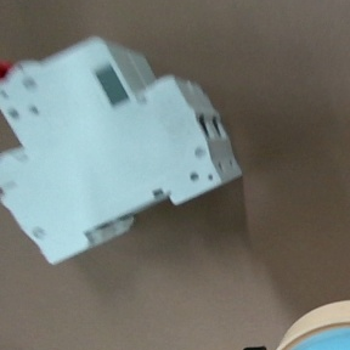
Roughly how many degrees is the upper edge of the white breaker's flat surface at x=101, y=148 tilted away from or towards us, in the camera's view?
2° towards
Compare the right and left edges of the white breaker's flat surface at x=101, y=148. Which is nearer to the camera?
right
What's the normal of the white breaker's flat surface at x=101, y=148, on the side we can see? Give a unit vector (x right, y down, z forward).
x=-0.34, y=0.08, z=-0.94
